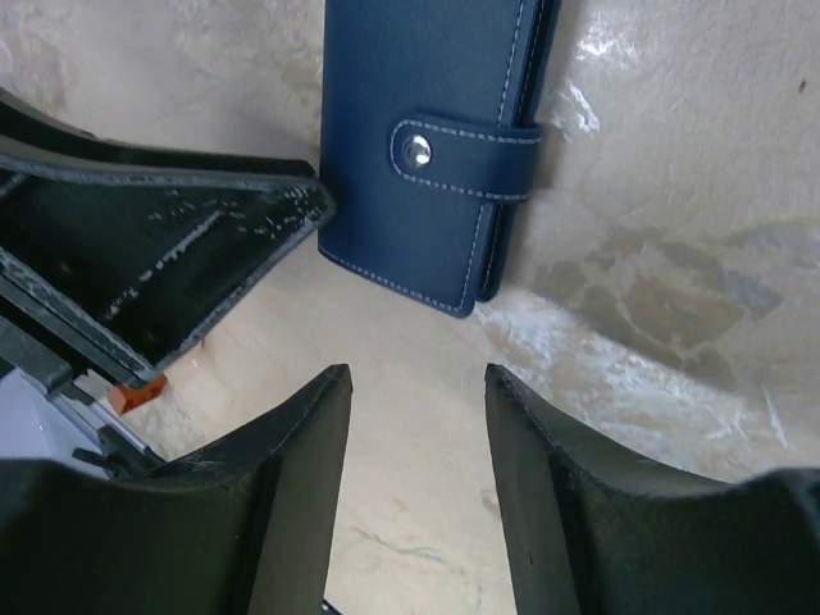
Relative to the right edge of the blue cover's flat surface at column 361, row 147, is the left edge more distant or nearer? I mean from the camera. more distant
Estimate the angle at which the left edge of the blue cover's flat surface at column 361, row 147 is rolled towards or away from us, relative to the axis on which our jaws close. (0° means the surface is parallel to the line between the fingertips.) away by 35 deg
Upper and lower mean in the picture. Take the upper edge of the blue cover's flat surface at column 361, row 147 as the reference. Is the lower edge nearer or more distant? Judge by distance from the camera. more distant
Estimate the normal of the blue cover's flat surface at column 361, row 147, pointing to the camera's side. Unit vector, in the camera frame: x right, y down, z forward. (-0.59, 0.36, -0.72)
